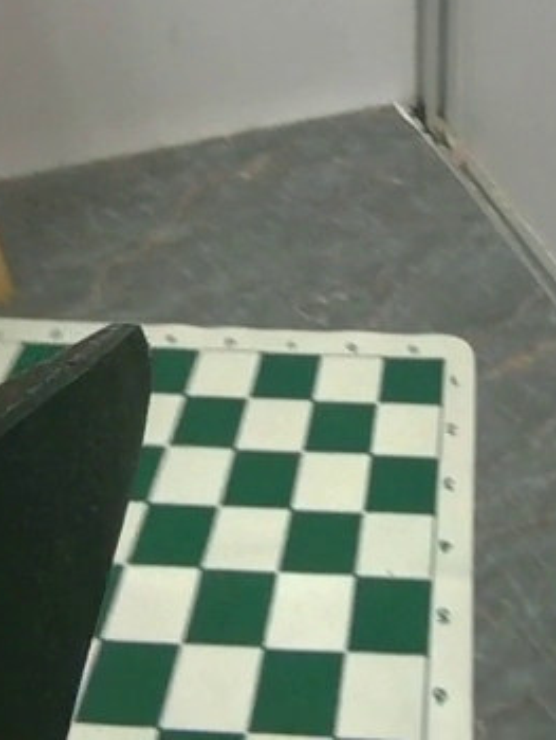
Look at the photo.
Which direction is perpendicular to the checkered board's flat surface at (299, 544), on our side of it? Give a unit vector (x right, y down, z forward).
x=-0.10, y=-0.70, z=-0.71

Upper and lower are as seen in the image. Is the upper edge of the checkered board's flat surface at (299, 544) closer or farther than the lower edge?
farther

